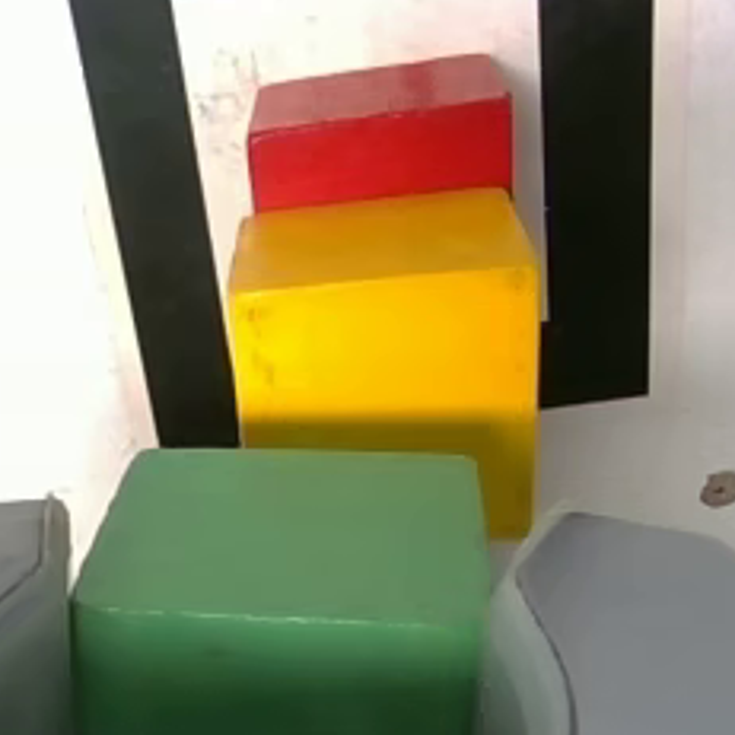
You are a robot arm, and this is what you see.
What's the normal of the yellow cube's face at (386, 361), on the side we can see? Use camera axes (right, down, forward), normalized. [-0.01, 0.30, -0.95]
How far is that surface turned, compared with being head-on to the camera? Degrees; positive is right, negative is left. 0
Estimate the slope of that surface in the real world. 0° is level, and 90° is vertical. 4 degrees
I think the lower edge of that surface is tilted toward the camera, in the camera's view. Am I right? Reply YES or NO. NO
